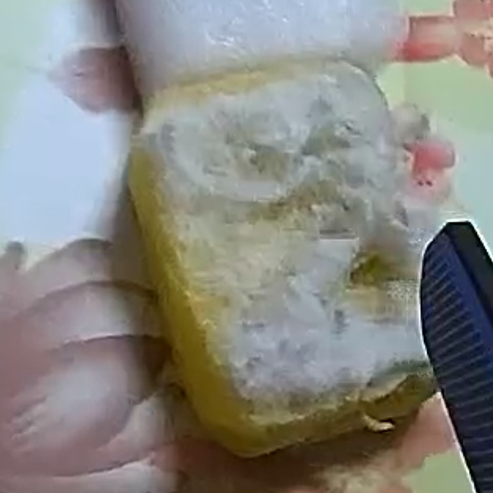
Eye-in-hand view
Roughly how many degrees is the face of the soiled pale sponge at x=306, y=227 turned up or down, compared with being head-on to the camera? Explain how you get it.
Normal (right, down, forward): x=0.21, y=-0.35, z=-0.91
Result: 22° up.

